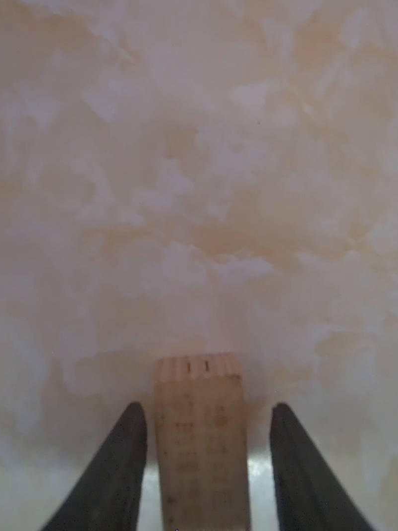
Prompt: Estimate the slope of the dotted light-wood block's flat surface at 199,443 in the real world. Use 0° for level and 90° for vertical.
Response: 11°.

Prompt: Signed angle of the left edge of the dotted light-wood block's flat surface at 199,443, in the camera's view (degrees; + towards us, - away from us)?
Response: 1

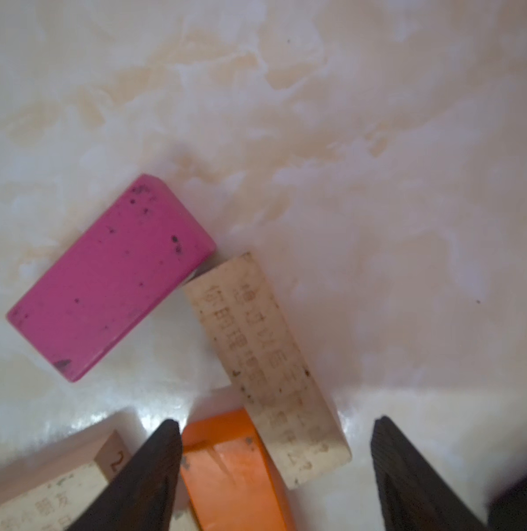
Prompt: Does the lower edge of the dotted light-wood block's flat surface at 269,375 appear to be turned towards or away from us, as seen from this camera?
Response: Away.

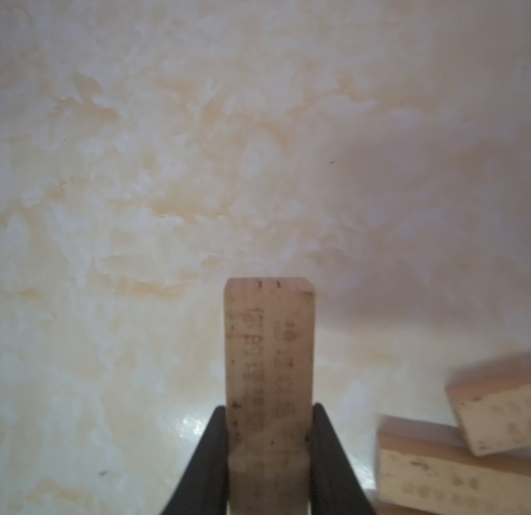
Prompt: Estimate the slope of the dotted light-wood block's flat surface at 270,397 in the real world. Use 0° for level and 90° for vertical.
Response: 16°.

